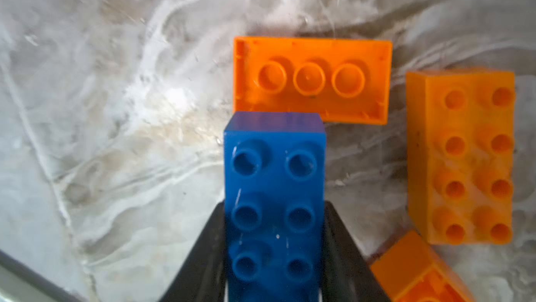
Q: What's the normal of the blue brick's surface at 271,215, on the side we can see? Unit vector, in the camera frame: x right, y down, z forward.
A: [-0.06, 0.32, -0.95]
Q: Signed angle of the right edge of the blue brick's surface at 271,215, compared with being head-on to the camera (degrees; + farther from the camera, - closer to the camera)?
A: -3
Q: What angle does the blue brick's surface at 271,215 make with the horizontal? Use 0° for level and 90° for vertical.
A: 5 degrees
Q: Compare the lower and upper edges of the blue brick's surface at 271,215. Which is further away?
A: Lower
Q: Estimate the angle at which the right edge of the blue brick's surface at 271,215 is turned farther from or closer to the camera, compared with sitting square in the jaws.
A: Closer by 3 degrees
